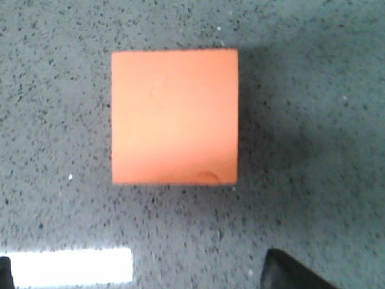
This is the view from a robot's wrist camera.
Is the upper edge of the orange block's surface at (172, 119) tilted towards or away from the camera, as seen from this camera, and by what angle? 9° away from the camera
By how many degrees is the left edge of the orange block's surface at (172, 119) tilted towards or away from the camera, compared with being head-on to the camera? 0°
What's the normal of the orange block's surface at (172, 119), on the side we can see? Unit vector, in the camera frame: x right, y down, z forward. x=0.05, y=-0.09, z=-0.99
